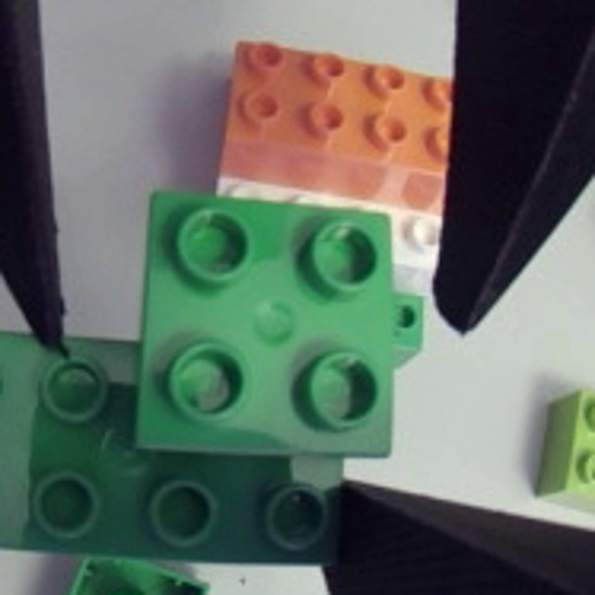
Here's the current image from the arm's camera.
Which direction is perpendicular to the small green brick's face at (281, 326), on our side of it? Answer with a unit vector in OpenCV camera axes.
[0.21, -0.25, -0.94]
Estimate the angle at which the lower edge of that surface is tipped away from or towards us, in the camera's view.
Towards us by 12°.
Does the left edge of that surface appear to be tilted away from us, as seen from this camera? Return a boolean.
False
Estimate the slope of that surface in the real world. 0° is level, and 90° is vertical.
6°.
